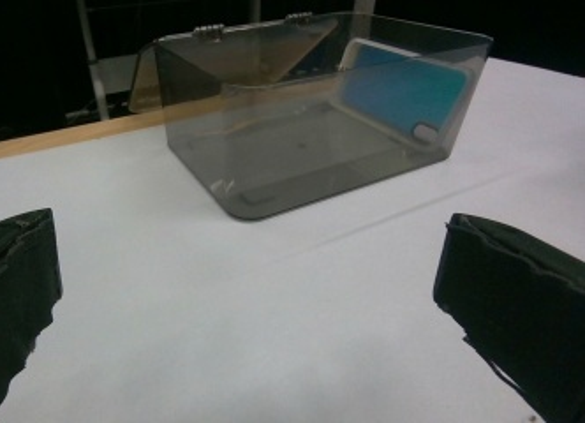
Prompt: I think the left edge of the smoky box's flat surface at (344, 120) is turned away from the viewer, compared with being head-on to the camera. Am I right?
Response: No.

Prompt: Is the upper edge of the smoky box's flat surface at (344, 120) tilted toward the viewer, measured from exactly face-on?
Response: Yes.

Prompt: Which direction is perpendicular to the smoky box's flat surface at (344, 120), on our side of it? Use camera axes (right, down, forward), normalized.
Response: [0.56, 0.52, -0.65]

